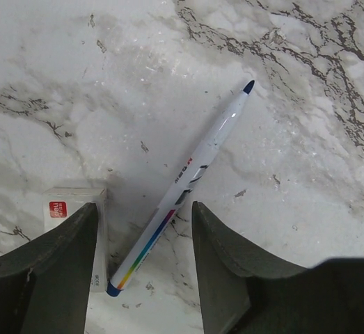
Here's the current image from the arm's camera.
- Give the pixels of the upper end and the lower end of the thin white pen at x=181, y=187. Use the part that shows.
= x=253, y=80 and x=109, y=294
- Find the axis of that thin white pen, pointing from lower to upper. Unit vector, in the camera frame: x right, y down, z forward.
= (0.55, -0.83, -0.14)
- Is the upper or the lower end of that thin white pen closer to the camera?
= The upper end.
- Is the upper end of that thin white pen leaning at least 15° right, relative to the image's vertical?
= Yes.
